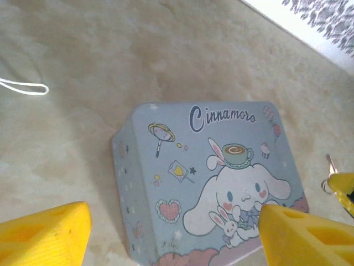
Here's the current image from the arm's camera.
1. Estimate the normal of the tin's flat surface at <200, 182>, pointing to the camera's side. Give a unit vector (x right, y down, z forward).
[0.48, -0.29, -0.83]
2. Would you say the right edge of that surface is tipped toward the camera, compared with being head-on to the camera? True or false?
false
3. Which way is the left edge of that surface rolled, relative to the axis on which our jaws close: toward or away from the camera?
toward the camera
